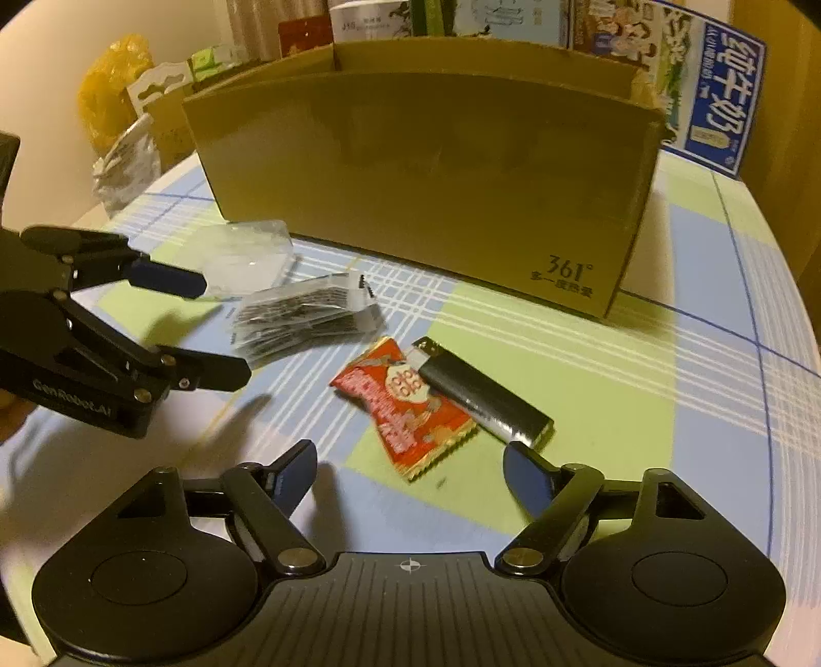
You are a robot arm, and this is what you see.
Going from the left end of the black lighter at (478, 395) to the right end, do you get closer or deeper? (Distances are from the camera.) closer
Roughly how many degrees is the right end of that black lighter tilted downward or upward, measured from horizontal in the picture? downward by 36 degrees
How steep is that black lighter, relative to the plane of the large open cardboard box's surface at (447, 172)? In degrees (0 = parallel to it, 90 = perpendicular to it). 17 degrees
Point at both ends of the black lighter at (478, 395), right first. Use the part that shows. (546, 443) and (410, 346)
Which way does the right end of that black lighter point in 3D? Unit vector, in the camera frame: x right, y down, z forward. (0.71, 0.49, -0.51)
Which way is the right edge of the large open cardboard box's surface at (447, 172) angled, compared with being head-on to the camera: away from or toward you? toward me
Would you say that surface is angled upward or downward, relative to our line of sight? downward
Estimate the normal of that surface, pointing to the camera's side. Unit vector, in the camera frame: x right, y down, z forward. (-0.45, 0.70, -0.55)
